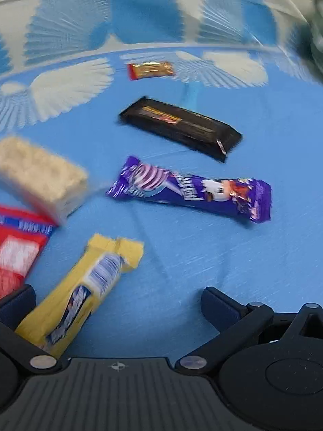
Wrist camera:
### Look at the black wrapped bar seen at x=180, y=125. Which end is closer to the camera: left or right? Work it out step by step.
Ends: right x=237, y=149; left x=121, y=105
Axis, left to right (right, down, forward): x=0.85, y=0.46, z=-0.26
Result: right

